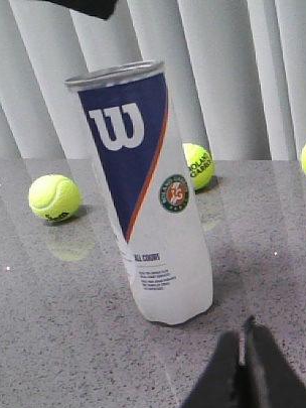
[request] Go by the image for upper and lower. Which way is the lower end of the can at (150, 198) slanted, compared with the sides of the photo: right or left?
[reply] Right
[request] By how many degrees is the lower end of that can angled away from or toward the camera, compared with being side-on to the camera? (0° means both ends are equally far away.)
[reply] 27° away
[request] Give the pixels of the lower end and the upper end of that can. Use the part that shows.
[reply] (181, 323) and (117, 66)
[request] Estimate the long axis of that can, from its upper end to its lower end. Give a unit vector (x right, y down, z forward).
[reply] x=0.21, y=0.87, z=0.44
